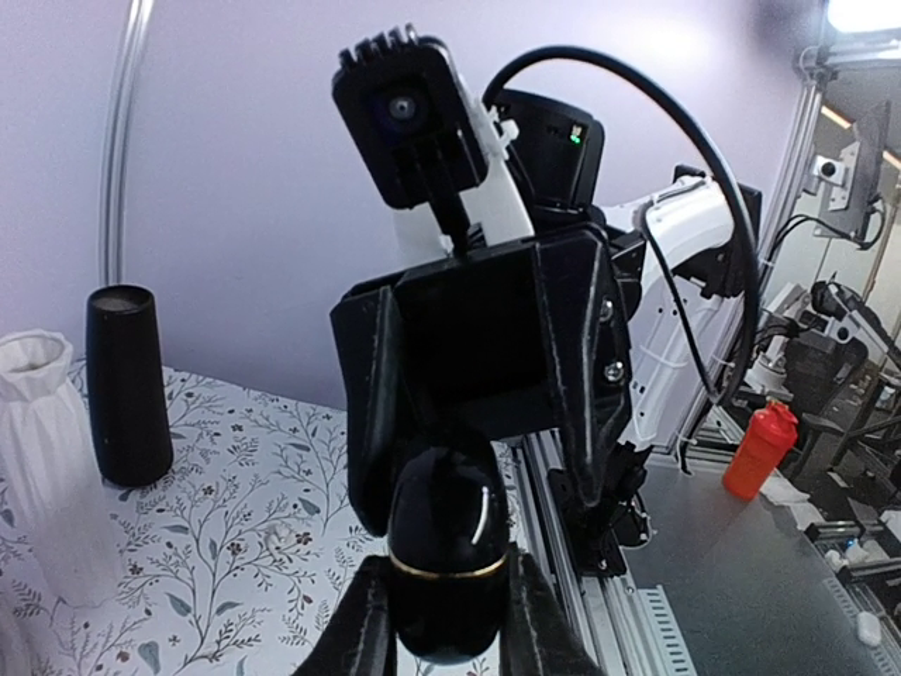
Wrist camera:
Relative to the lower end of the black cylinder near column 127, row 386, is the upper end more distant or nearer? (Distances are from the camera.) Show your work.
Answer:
Ends: upper column 120, row 286; lower column 141, row 486
Axis, lower to upper (right, down, forward): [0.20, -0.91, -0.35]
Result: Nearer
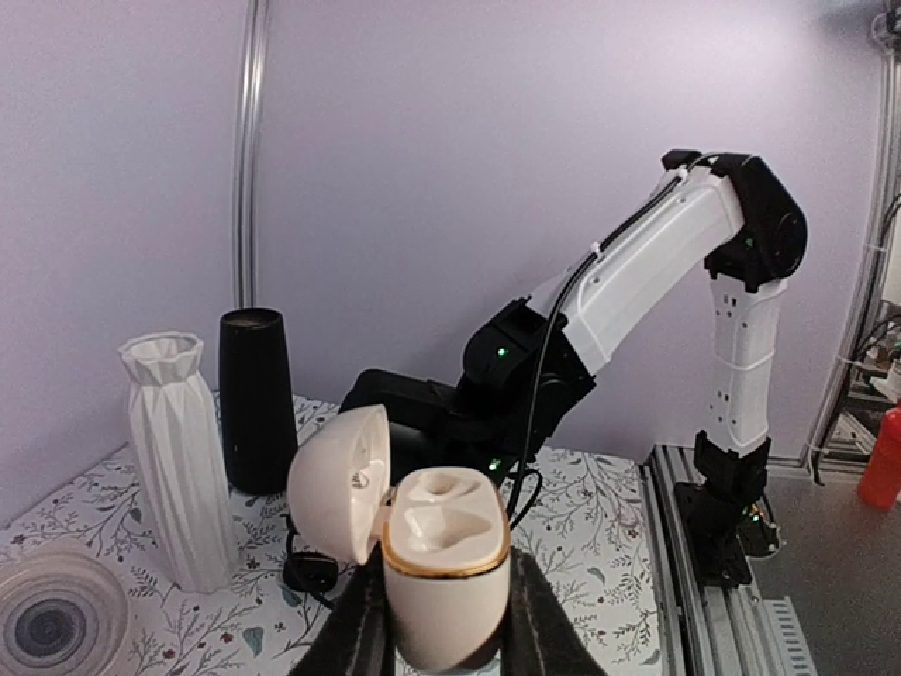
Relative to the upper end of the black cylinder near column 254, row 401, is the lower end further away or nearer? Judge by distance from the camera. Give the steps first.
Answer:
Ends: lower column 259, row 494; upper column 254, row 309
Axis, upper to lower (right, down, forward): [-0.12, 0.96, 0.27]
Result: Further away
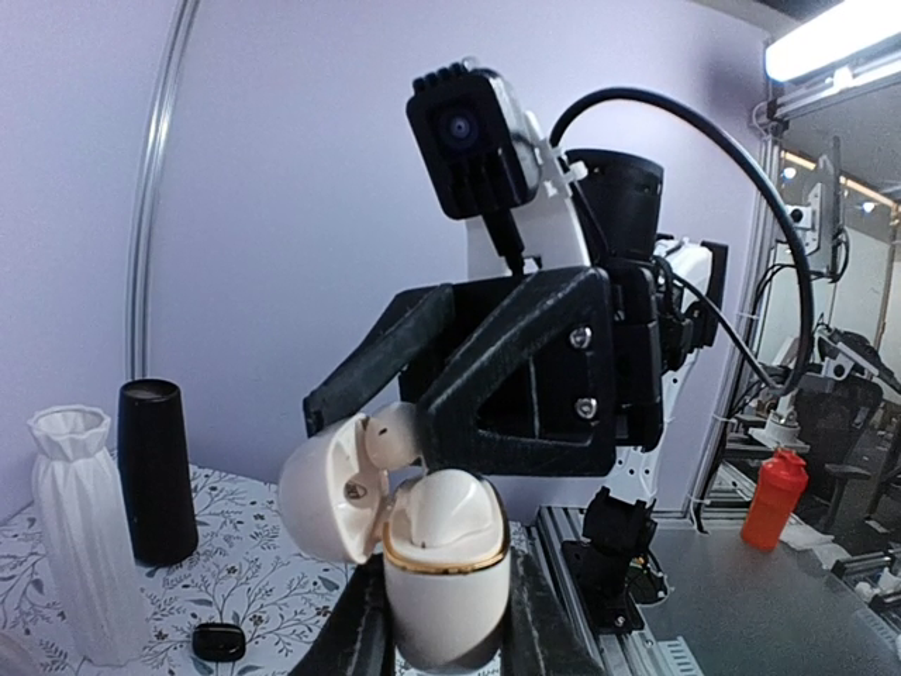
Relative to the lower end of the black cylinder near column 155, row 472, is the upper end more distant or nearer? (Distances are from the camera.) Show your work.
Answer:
Ends: upper column 147, row 379; lower column 171, row 565
Axis, lower to upper (right, down, forward): [0.09, -0.98, -0.16]
Result: Nearer
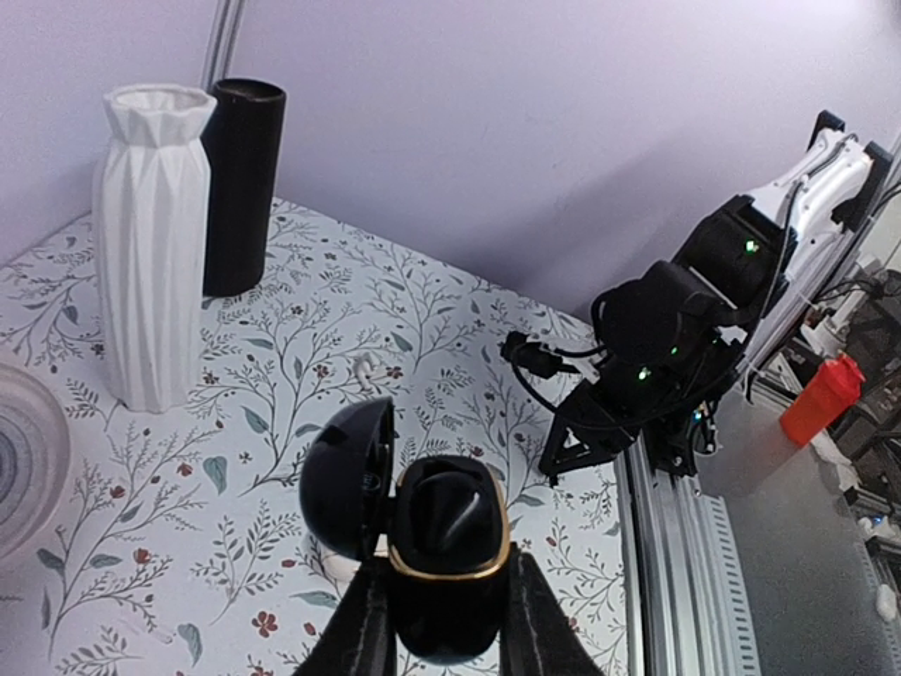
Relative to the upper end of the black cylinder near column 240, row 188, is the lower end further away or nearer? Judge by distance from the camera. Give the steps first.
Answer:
Ends: lower column 235, row 296; upper column 253, row 79
Axis, upper to lower (right, down, forward): [-0.27, 0.77, 0.58]
Result: Further away
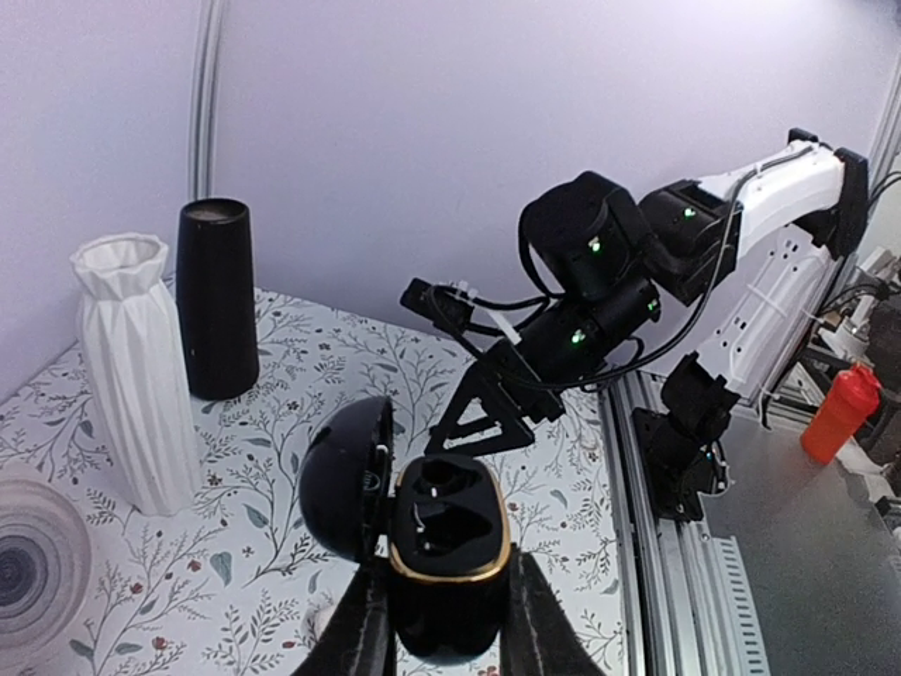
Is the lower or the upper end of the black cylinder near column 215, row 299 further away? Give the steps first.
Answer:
Ends: lower column 228, row 398; upper column 209, row 199
Axis, upper to lower (right, down, forward): [-0.15, 0.85, 0.51]
Result: The lower end
